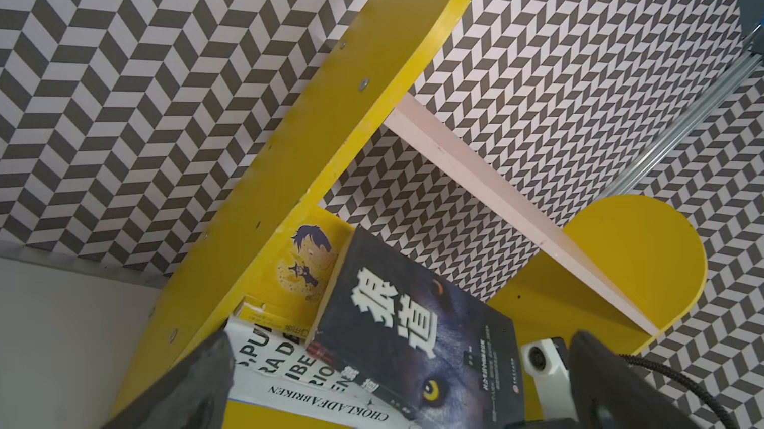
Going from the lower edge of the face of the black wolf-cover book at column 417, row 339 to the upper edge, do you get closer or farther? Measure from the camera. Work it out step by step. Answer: Normal (right, down, forward): (0.65, -0.51, -0.57)
Result: Farther.
